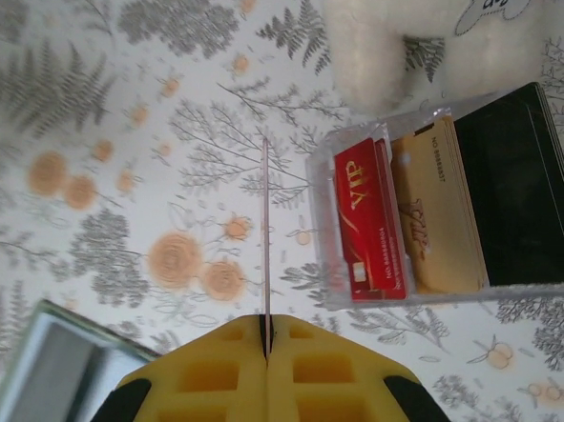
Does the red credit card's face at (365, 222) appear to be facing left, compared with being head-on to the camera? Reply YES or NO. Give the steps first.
Normal (right, down, forward): x=-0.83, y=-0.03, z=-0.55
Result: YES
